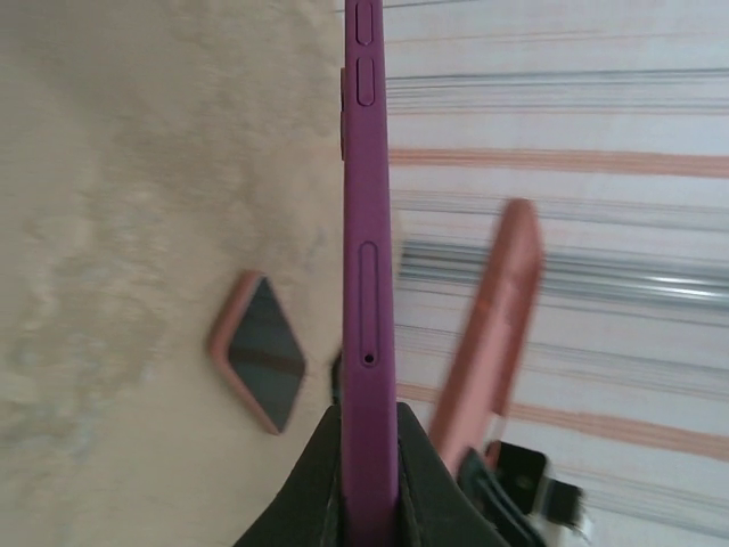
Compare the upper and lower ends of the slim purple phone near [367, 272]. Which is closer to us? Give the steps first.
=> Ends: upper [363, 0]; lower [371, 546]
Axis, lower to upper (right, down, forward): (-0.01, -0.95, 0.32)
Result: Lower.
